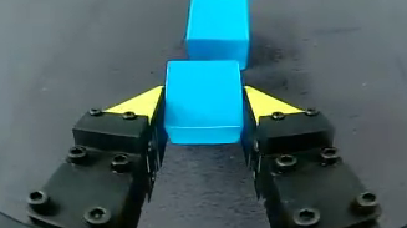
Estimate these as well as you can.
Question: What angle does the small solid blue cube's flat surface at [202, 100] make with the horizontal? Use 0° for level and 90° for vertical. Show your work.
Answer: Normal (right, down, forward): (-0.05, -0.32, -0.95)
Up: (-0.06, -0.32, -0.95)
Result: 0 degrees

